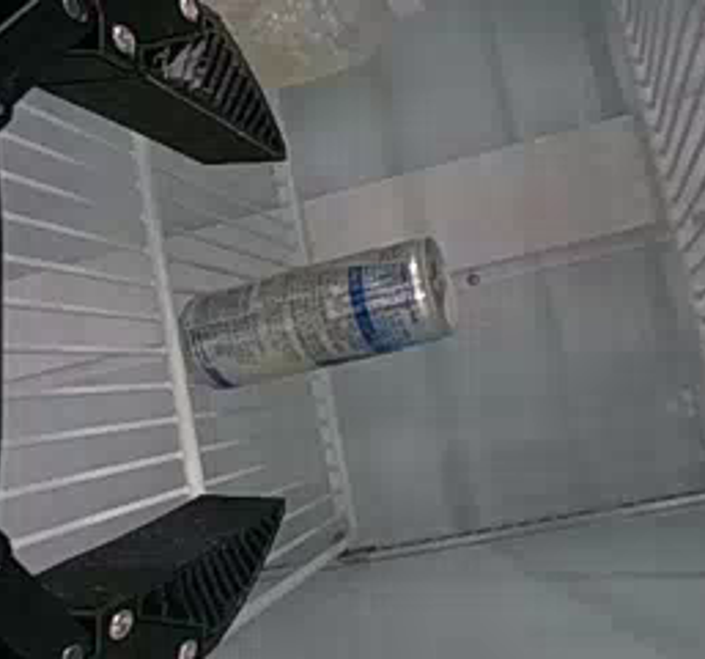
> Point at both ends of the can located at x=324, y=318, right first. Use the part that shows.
x=449, y=284 and x=185, y=355
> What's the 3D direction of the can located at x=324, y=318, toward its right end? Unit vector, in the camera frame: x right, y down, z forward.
[0.90, -0.24, -0.36]
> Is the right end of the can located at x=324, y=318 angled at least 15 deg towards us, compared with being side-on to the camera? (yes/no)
yes
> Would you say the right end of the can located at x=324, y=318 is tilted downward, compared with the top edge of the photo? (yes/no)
no
